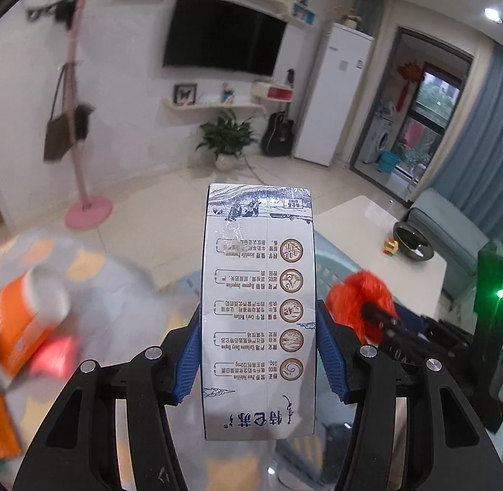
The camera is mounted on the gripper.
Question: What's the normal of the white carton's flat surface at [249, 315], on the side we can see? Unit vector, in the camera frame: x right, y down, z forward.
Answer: x=0.09, y=-0.31, z=-0.95

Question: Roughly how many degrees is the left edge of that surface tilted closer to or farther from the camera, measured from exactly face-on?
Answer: 5 degrees closer

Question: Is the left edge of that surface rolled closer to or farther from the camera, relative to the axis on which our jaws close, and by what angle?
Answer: 7 degrees closer

